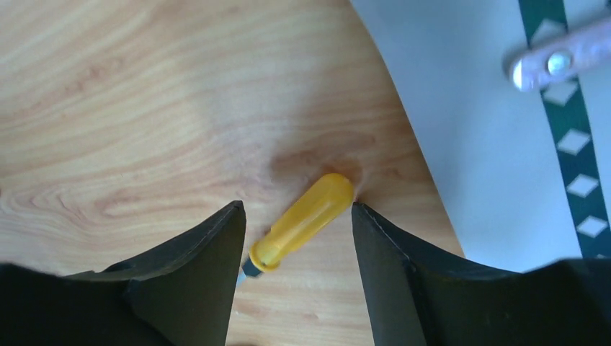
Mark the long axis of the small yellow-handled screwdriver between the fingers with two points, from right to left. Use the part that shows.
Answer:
(x=348, y=178) and (x=245, y=275)
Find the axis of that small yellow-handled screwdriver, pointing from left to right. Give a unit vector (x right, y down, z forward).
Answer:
x=0.63, y=-0.66, z=-0.42
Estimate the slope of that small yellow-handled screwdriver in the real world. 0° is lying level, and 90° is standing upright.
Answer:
10°.
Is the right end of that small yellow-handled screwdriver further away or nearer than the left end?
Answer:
Nearer.
